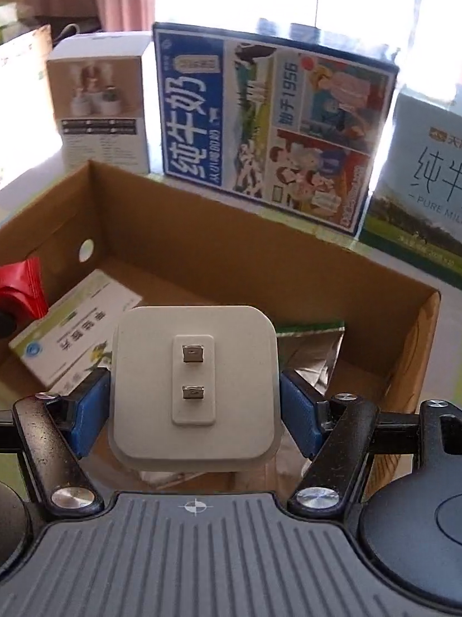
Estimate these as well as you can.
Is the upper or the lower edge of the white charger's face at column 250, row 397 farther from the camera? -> The upper edge
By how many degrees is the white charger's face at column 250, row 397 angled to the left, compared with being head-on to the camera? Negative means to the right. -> -4
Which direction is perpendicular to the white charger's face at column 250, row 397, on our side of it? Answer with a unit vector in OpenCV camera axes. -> (0.03, -0.36, -0.93)
